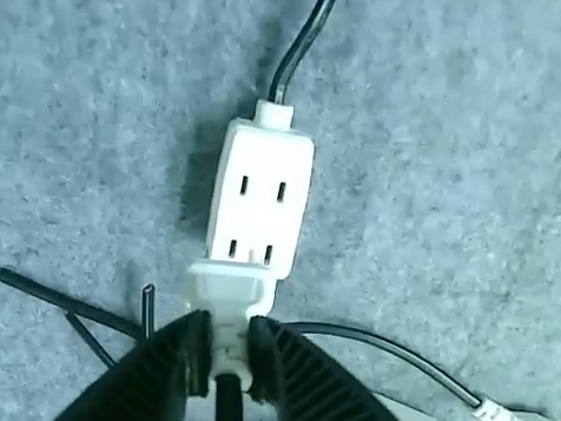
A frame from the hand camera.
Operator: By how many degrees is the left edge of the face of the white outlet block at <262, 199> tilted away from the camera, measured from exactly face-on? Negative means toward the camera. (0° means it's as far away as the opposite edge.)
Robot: -6
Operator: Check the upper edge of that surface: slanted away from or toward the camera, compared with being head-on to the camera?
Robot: toward the camera
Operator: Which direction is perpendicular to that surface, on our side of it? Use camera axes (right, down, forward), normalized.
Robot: (0.13, 0.27, -0.95)
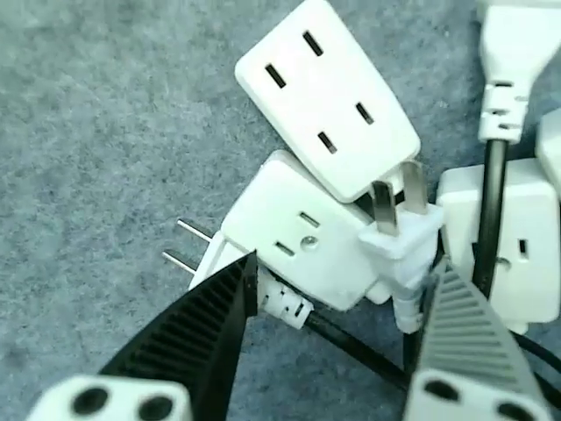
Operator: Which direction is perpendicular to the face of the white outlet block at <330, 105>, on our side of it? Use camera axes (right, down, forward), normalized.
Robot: (-0.04, 0.27, -0.96)
